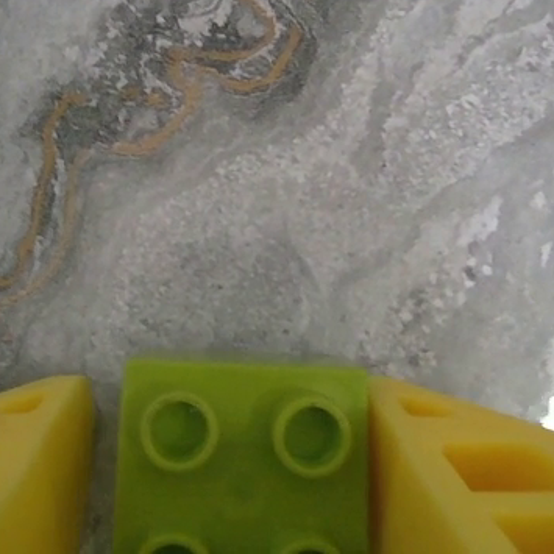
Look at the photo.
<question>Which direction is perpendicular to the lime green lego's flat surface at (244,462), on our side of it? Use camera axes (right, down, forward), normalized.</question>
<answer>[0.06, -0.05, -1.00]</answer>
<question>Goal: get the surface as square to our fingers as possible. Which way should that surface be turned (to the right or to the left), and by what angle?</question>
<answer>Turn it right by 2°</answer>
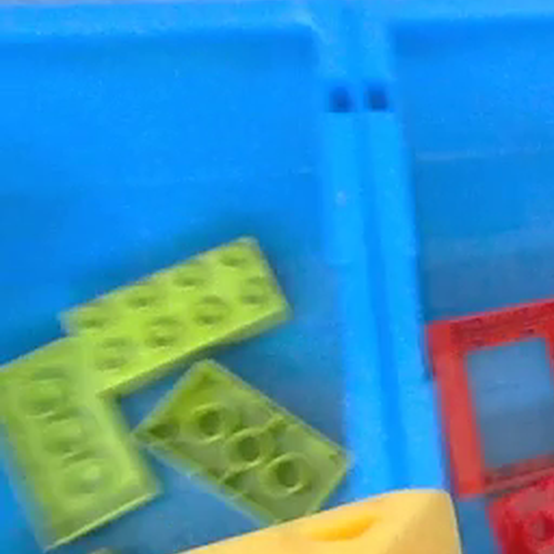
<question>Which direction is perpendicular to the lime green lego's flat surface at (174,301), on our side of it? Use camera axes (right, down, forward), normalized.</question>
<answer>[-0.16, -0.26, -0.95]</answer>
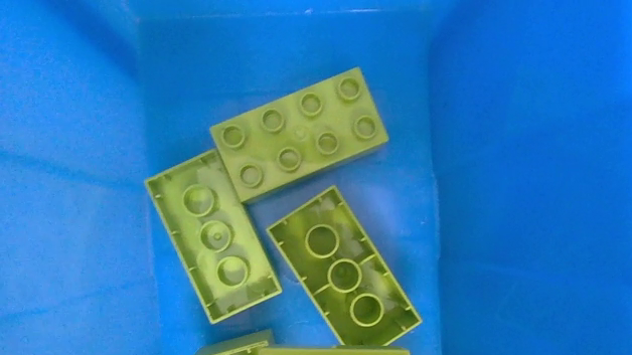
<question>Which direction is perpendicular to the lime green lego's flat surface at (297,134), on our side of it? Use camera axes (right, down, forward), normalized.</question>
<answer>[0.04, -0.14, -0.99]</answer>
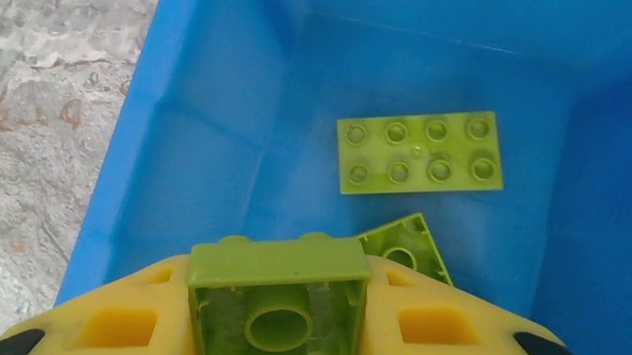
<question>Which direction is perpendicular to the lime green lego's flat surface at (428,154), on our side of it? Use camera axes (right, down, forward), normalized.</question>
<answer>[-0.08, -0.08, -0.99]</answer>
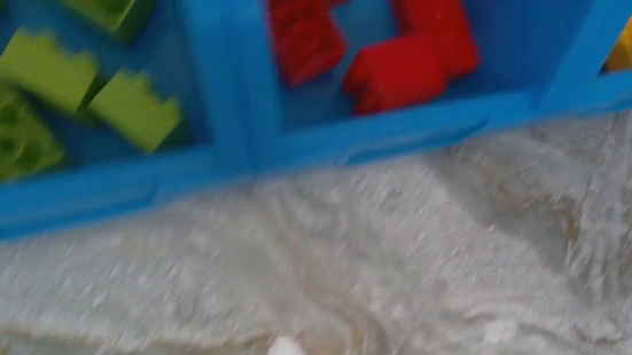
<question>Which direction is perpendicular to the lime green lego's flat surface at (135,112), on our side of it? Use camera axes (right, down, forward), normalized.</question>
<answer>[0.11, -0.21, -0.97]</answer>
